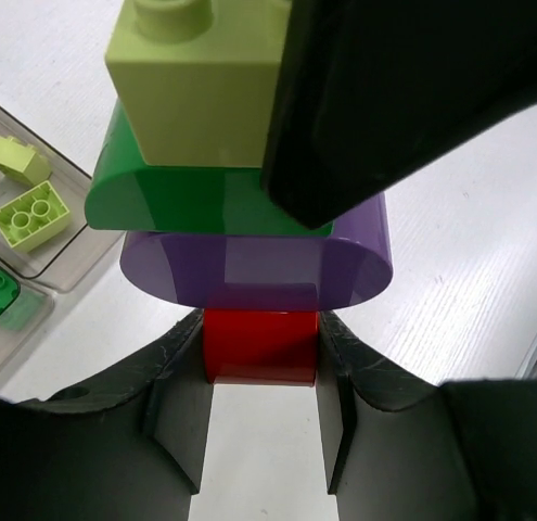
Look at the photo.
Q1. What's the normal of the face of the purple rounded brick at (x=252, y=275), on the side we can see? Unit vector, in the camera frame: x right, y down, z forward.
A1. x=-0.06, y=0.88, z=-0.48

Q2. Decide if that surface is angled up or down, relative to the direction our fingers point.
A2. Down

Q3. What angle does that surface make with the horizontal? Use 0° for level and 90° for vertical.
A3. 75°

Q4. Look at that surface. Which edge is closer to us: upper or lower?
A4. Upper

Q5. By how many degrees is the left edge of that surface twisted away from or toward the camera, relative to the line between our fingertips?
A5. Away by 3°

